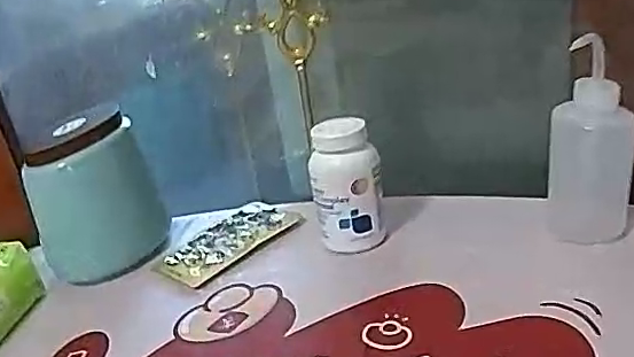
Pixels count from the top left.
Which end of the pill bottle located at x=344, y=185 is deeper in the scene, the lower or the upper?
Lower.
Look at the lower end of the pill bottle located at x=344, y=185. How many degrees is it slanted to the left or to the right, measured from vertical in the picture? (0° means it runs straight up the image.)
Right by 7°.
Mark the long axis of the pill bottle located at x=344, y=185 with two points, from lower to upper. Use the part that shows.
x=352, y=254 and x=336, y=117
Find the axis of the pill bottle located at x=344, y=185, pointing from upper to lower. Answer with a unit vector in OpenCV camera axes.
(0.15, 0.94, 0.31)
